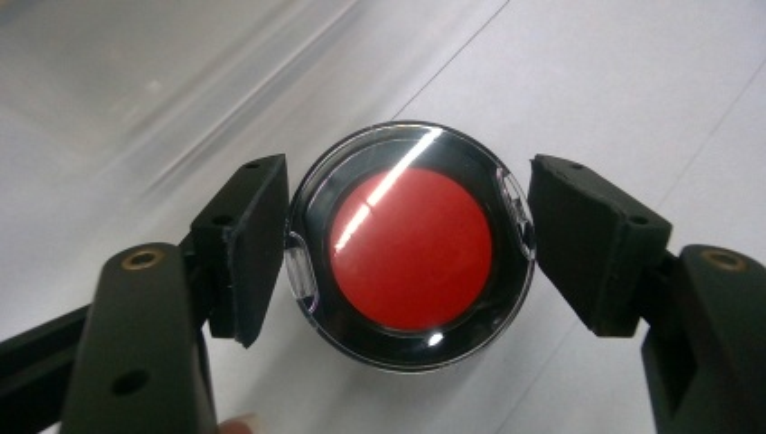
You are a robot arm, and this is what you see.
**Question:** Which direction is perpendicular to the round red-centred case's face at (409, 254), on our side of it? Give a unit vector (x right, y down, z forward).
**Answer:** x=0.01, y=-0.16, z=-0.99

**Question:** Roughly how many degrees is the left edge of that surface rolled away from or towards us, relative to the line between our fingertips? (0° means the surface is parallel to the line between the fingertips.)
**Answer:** 0 degrees

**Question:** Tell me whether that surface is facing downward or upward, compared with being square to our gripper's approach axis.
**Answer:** upward

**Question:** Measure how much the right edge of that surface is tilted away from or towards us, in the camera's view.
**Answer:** 4 degrees away from us

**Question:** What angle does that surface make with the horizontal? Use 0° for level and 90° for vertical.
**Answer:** 5 degrees

